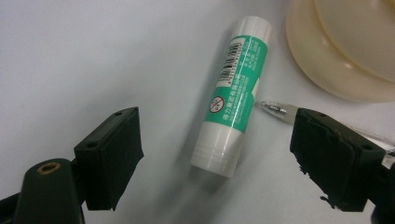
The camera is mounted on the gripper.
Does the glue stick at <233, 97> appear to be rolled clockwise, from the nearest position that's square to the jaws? Yep.
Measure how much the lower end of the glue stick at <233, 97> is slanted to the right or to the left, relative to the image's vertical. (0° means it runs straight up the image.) 17° to the left.
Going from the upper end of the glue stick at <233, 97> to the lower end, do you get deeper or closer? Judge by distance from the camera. Closer.
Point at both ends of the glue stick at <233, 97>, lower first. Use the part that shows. <210, 171> and <258, 17>
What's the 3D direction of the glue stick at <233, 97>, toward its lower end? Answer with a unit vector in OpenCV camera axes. [-0.32, 0.92, -0.20]
